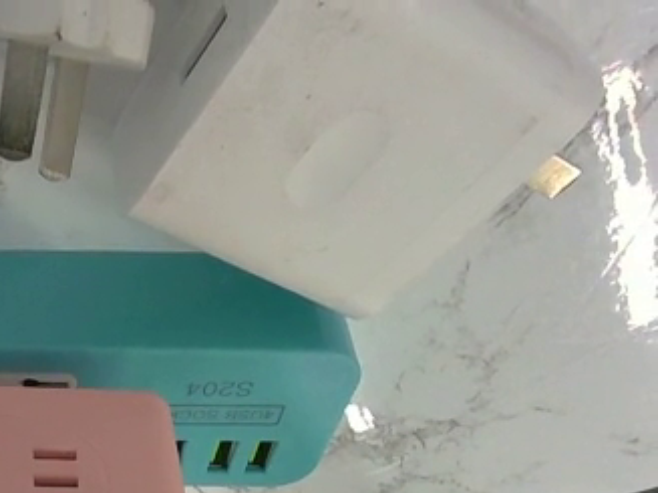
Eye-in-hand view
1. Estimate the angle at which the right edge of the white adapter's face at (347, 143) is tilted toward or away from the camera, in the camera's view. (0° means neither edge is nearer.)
17° away
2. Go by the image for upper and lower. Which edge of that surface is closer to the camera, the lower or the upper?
upper
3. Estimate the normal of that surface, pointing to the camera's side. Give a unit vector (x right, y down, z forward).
x=0.23, y=0.62, z=-0.75
